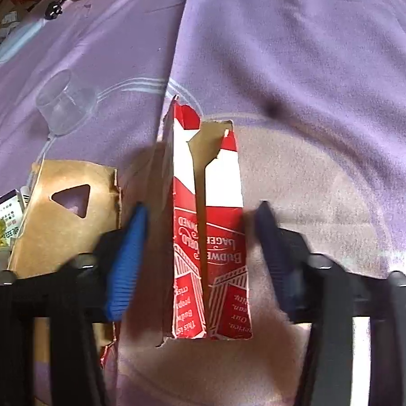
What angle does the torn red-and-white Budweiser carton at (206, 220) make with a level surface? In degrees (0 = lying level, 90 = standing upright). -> 5°.
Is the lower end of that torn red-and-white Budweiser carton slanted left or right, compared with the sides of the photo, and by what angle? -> 4° right.
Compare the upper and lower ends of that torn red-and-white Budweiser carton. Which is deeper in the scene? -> Upper.
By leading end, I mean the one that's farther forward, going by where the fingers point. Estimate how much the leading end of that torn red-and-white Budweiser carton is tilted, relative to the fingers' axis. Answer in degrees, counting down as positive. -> -42
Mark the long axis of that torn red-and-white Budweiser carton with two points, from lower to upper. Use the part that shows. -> (214, 341) and (198, 96)
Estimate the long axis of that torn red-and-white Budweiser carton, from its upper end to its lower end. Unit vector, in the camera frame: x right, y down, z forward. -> [0.06, 0.94, -0.34]
